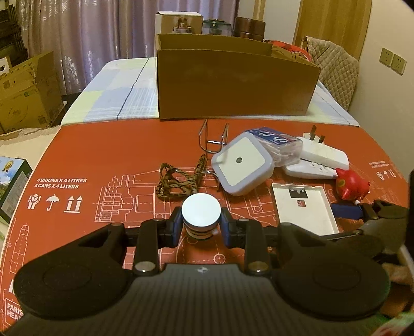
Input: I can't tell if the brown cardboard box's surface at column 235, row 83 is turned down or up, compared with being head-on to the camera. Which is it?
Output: Down.
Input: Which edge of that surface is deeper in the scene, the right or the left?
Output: Right.
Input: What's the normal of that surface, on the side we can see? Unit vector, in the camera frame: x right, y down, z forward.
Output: [0.24, 0.74, -0.63]
